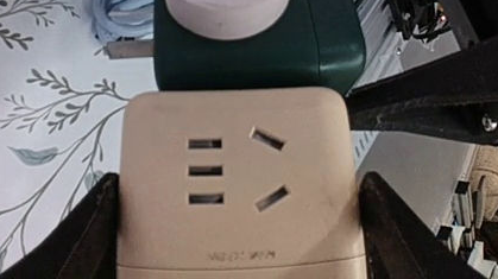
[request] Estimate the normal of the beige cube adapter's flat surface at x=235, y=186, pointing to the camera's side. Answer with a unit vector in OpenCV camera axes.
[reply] x=0.06, y=-0.27, z=-0.96
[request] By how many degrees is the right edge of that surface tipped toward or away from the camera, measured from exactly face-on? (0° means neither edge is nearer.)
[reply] Away by 2°
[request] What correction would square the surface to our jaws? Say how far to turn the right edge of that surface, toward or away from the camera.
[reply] Turn it toward the camera by 2°
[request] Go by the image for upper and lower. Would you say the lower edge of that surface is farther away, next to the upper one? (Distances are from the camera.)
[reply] No
